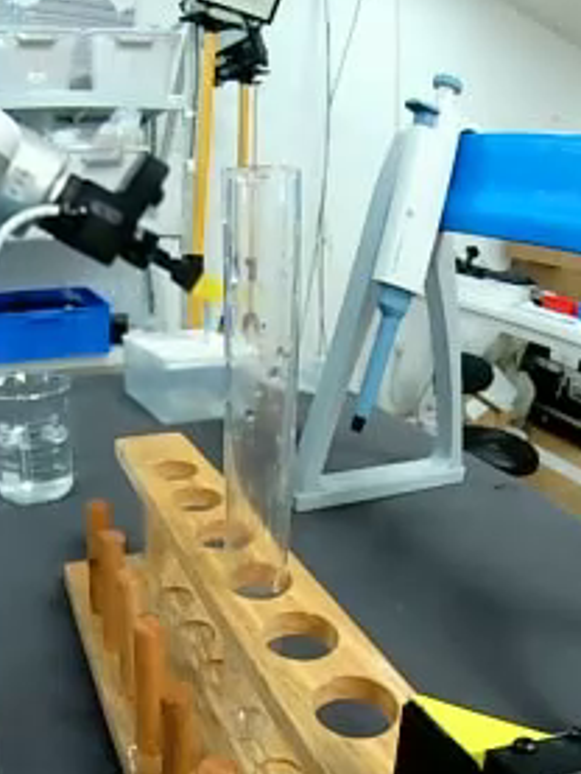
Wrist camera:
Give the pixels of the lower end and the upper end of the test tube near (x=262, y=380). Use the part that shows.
(x=256, y=596) and (x=261, y=165)

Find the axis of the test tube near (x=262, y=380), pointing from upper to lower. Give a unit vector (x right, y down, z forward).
x=-0.04, y=0.96, z=0.29

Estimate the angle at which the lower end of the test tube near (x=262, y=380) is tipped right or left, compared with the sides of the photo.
left by 1 degree

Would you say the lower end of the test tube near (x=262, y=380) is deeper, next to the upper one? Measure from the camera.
yes

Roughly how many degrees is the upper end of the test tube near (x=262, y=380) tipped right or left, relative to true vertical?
left by 3 degrees

